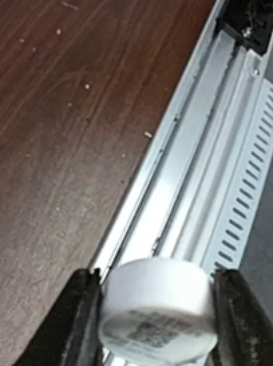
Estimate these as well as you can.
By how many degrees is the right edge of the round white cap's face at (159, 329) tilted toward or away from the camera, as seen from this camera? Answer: 2 degrees toward the camera
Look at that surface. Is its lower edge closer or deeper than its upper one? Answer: deeper
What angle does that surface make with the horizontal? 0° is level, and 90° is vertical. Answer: 60 degrees
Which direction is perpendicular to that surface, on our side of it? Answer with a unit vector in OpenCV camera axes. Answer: [-0.06, 0.64, -0.76]
